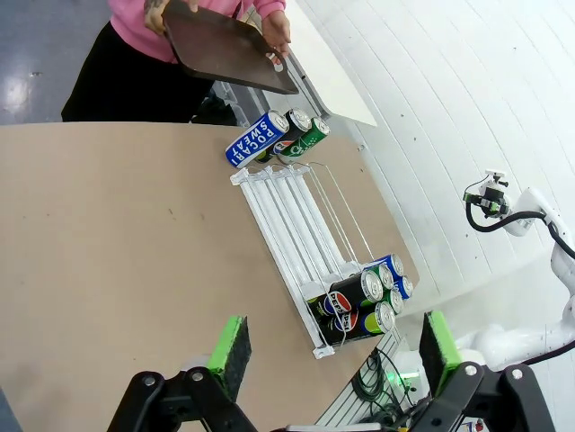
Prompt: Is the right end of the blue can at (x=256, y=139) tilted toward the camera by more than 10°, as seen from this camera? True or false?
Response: True.

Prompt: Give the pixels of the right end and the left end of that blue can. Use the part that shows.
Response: (x=284, y=116) and (x=229, y=162)

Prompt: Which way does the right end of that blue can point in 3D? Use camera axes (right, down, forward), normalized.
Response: x=0.72, y=-0.46, z=-0.52

